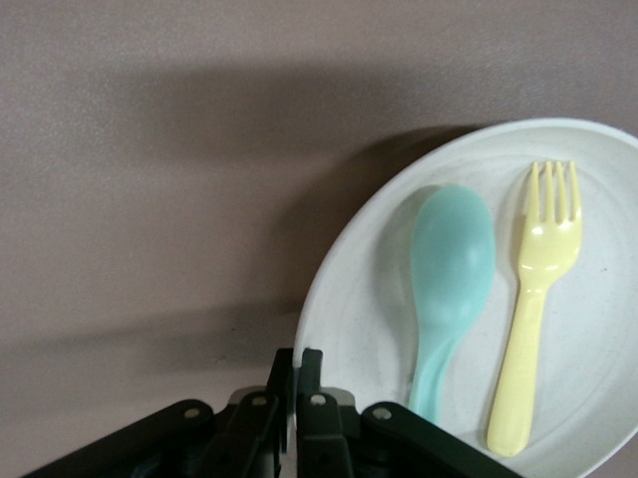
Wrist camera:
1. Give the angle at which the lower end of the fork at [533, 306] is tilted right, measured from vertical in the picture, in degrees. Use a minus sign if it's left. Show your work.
Ends: lower [499, 454]; upper [565, 161]
Result: -13
